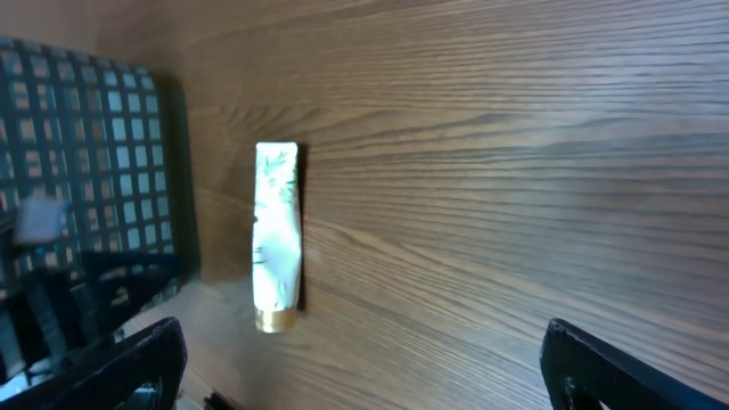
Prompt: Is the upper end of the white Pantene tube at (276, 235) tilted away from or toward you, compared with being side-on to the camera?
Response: Toward.

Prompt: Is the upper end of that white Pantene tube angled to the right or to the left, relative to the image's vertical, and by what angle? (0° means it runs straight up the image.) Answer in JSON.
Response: {"direction": "none", "degrees": 0}

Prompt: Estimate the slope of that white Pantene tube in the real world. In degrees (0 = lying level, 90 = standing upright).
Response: 4°.

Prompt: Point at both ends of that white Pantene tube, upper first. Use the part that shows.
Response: (276, 142) and (275, 332)

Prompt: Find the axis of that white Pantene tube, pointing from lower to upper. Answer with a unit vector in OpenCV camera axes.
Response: [0.04, -0.99, -0.13]

